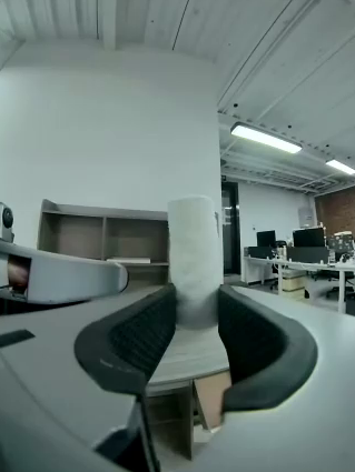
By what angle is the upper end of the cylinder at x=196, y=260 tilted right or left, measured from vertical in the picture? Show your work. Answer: Ends: upper x=193, y=196; lower x=199, y=329
Result: left by 3 deg
